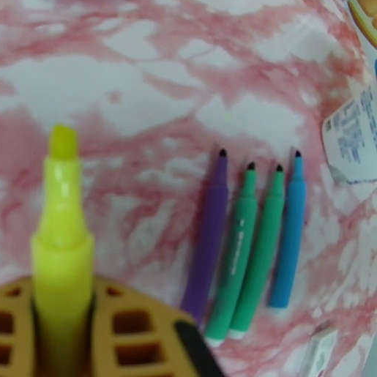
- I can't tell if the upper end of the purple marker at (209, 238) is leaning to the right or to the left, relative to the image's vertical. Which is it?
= Right.
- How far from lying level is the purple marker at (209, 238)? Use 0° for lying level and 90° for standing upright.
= 1°.
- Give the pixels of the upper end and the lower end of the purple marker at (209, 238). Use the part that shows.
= (222, 149) and (187, 324)
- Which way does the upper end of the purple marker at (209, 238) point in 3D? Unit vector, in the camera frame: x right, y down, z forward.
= [0.15, -0.97, 0.20]
